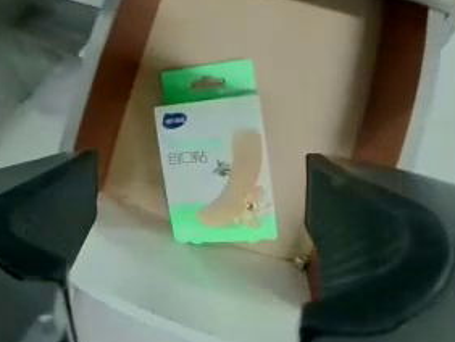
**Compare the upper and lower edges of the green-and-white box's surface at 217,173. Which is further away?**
Lower.

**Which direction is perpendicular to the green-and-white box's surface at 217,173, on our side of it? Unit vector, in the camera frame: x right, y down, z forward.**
[-0.07, 0.35, -0.93]

